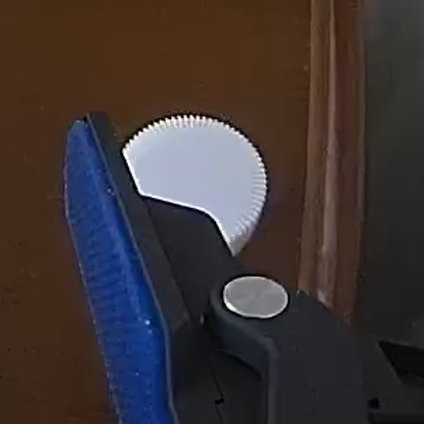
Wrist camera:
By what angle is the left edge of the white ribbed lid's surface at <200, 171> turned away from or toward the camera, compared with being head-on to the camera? toward by 6 degrees
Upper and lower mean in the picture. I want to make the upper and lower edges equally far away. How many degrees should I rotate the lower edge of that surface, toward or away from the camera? turn it away from the camera by 32 degrees
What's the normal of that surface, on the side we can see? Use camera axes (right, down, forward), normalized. x=0.10, y=-0.48, z=-0.87
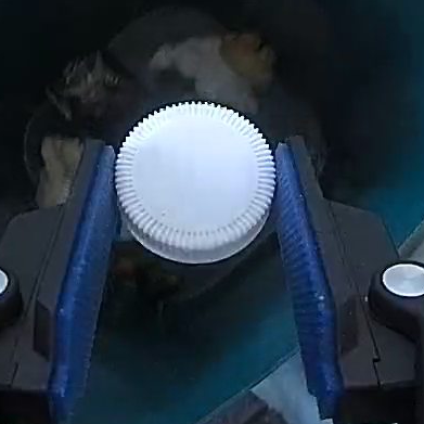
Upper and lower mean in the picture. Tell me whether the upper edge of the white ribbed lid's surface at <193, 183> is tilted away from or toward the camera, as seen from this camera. away
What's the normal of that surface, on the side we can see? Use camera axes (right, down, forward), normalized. x=0.02, y=-0.25, z=-0.97
